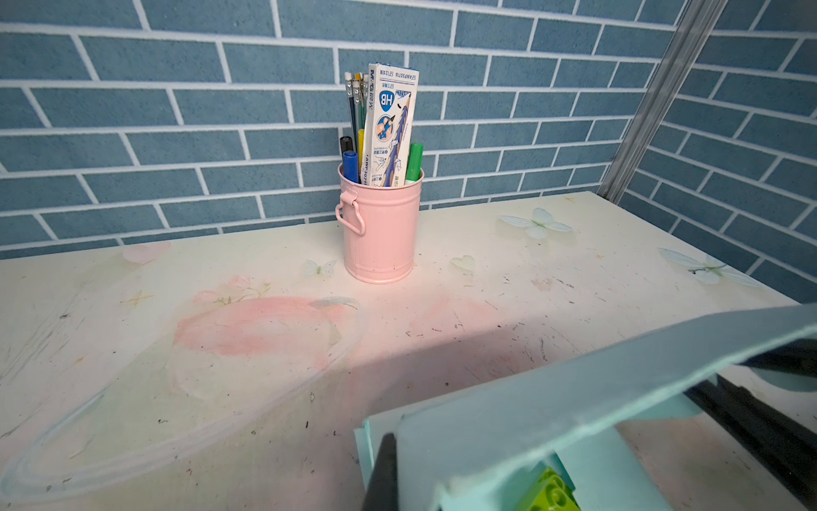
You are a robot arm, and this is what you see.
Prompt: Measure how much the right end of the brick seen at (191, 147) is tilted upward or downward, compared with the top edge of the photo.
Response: 2° upward

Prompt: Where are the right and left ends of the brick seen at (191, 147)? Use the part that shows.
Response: (242, 145) and (132, 149)

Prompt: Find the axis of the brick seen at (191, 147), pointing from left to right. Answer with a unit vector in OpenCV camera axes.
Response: x=0.94, y=-0.12, z=0.32

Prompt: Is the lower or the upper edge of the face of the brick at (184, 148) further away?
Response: the lower edge

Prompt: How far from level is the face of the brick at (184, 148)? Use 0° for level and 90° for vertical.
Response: 90°

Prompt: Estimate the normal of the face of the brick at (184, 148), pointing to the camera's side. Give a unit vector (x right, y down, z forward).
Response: x=0.33, y=0.55, z=-0.77

